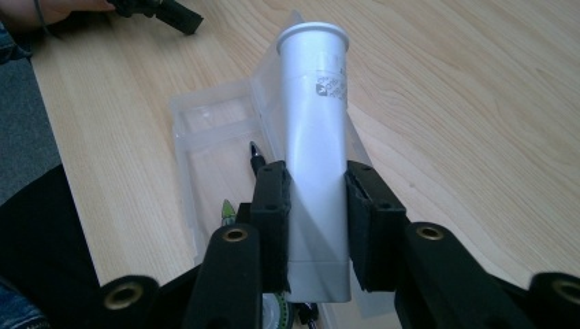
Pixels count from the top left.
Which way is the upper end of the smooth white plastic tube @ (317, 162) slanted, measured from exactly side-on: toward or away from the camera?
away
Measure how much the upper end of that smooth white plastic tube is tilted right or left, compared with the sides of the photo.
0°
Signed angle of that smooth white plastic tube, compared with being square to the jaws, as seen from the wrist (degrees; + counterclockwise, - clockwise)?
0
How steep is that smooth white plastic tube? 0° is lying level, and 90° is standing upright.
17°
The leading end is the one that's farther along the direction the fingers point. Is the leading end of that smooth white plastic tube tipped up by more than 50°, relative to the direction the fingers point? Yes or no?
yes
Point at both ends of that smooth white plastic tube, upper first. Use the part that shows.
(315, 22) and (317, 301)
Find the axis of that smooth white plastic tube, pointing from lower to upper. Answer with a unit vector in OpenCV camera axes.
x=0.01, y=-0.99, z=0.15
